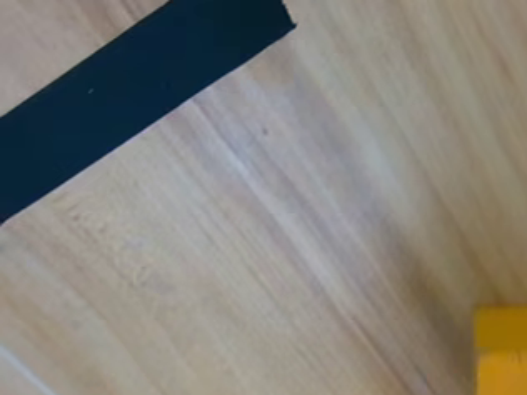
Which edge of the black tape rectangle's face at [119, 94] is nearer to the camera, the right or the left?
right
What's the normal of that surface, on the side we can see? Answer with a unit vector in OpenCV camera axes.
x=-0.24, y=0.15, z=-0.96
